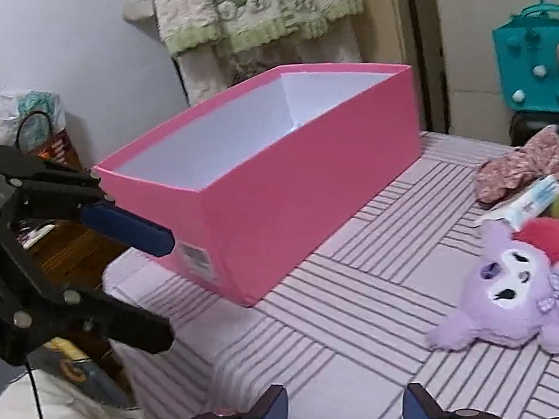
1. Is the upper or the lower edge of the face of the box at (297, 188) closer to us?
The upper edge.
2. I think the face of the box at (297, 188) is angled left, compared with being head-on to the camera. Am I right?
No.
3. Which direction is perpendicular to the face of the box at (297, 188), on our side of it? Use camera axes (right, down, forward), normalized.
x=0.69, y=0.19, z=-0.69
